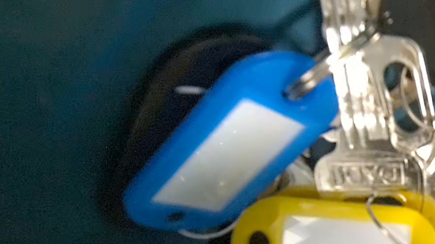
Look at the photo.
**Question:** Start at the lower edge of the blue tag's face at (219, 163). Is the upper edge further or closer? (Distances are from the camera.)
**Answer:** Closer.

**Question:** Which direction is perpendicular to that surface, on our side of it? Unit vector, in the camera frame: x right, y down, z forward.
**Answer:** x=0.01, y=0.66, z=-0.75

